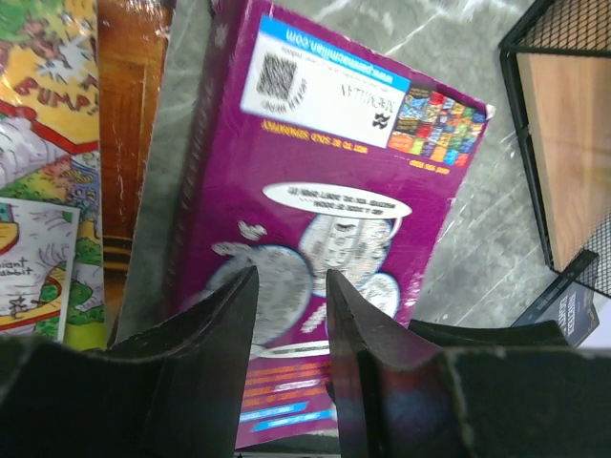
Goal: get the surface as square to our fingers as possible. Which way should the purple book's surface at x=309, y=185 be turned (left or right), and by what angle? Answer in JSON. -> {"turn": "left", "degrees": 30}
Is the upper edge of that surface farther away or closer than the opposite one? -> Closer
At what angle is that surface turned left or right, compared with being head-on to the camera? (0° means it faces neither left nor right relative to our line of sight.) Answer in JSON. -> {"direction": "right", "degrees": 30}
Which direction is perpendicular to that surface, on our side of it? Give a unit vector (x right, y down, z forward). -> (0.47, 0.42, -0.78)
